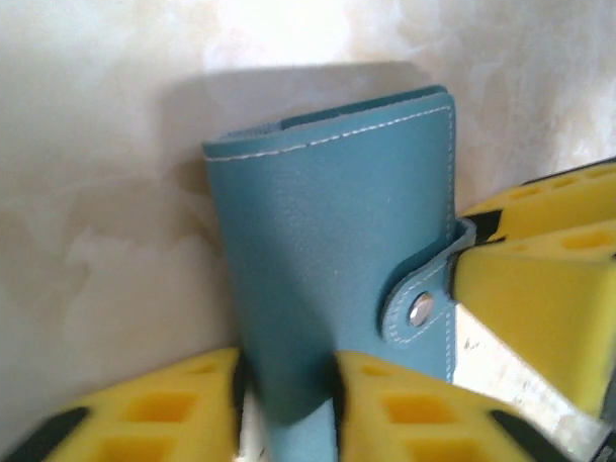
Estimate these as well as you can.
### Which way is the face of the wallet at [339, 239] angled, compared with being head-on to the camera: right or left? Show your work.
Normal (right, down, forward): [0.65, 0.22, -0.73]
Result: Right

